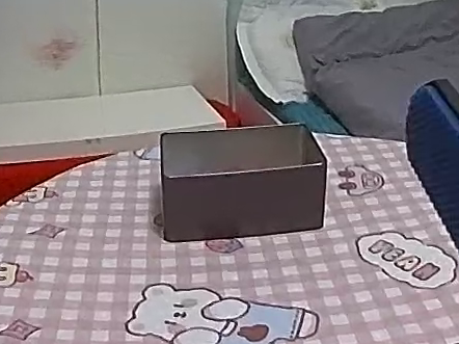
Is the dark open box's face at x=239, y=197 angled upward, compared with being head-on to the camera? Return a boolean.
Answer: False
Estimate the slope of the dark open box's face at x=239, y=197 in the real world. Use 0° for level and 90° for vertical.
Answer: 89 deg.
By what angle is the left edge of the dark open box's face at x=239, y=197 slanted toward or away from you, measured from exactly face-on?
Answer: 9 deg toward.
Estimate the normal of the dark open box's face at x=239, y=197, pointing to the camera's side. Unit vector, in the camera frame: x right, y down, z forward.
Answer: [0.12, 0.44, -0.89]
